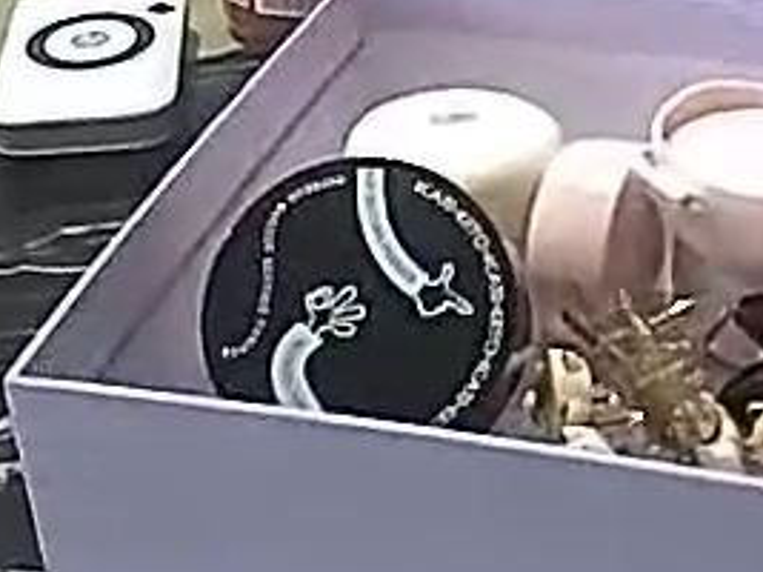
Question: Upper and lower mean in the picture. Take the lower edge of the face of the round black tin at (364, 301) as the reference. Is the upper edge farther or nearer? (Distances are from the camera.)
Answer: Farther.

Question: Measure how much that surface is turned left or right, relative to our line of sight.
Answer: Left by 16°.

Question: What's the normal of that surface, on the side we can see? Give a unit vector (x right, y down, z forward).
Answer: x=-0.26, y=-0.21, z=-0.94

